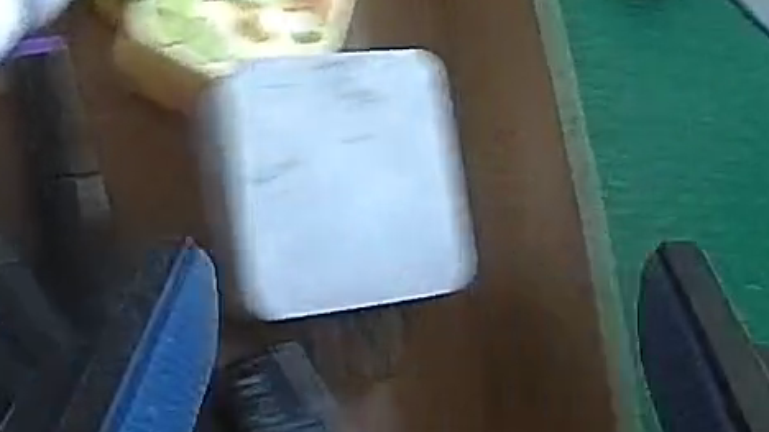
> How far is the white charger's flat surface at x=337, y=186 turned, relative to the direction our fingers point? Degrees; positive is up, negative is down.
36
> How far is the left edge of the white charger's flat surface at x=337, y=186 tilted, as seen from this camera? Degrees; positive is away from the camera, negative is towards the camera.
-20
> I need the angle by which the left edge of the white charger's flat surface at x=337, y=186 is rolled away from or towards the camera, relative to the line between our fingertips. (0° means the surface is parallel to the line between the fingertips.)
Towards the camera by 24°.
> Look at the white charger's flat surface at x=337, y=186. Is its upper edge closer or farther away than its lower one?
Farther away.
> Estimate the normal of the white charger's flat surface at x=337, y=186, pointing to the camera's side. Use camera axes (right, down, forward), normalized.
[0.37, -0.12, -0.92]
